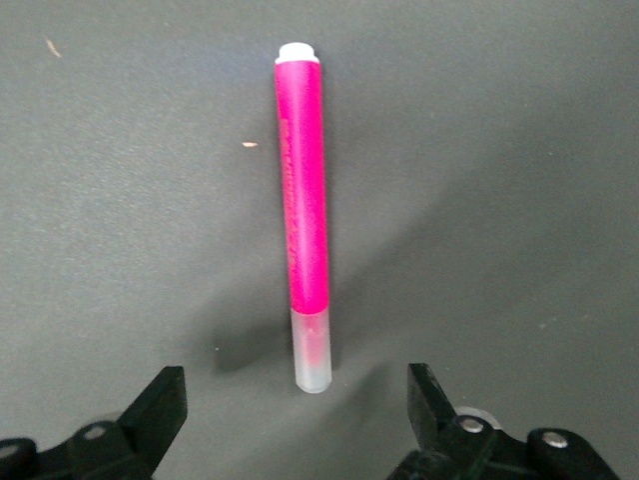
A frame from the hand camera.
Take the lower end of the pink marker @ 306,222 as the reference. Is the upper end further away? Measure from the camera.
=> no
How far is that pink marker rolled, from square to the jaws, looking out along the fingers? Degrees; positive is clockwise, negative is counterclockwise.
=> -1
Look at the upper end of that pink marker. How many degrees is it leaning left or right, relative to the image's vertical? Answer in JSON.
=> {"direction": "left", "degrees": 3}
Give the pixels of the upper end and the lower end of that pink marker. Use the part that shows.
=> 297,43 and 314,392
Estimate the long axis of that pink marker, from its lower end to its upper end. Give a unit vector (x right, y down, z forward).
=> x=-0.04, y=-0.97, z=-0.24
